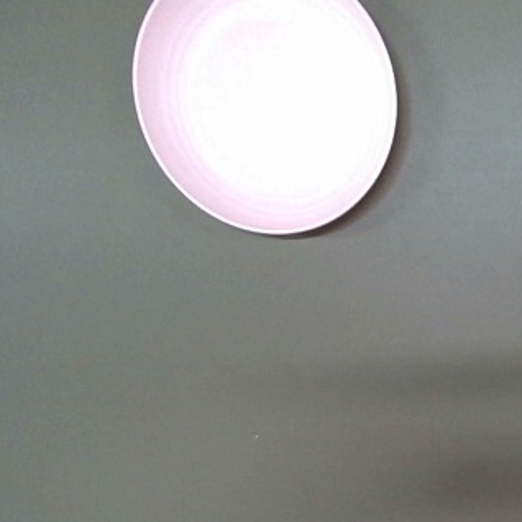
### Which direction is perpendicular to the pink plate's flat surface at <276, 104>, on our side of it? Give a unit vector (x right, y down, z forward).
[-0.40, 0.03, -0.91]

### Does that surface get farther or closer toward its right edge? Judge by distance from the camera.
closer

